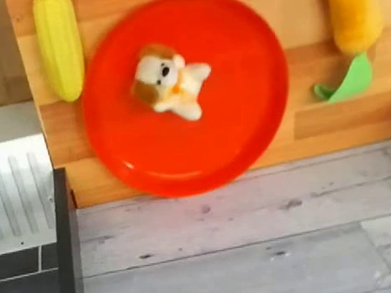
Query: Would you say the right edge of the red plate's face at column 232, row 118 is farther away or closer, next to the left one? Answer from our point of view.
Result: farther away
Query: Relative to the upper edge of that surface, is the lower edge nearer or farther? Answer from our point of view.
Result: farther
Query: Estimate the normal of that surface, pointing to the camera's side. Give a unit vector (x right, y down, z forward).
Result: x=0.19, y=0.34, z=-0.92
